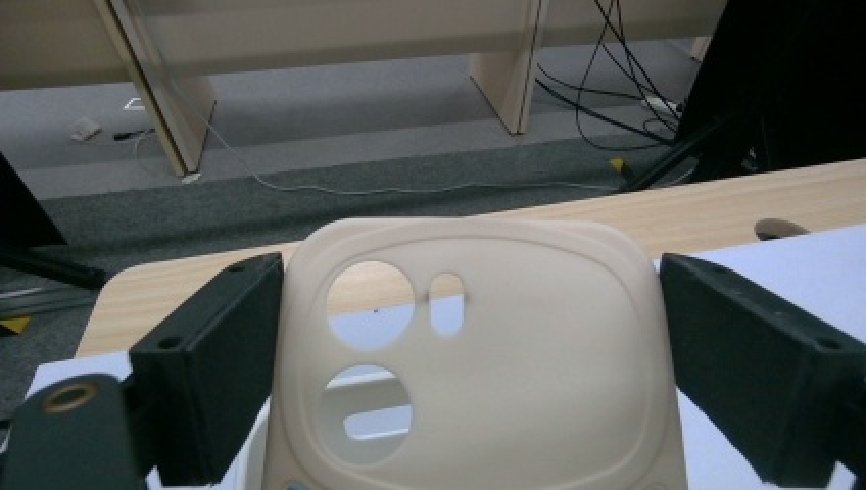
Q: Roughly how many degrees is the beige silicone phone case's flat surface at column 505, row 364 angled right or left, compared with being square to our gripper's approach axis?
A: 0°
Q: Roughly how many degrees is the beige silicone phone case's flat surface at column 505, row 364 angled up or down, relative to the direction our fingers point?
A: up by 25°
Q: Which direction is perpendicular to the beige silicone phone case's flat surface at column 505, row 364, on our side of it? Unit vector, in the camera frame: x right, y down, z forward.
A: (0.00, -0.13, -0.99)
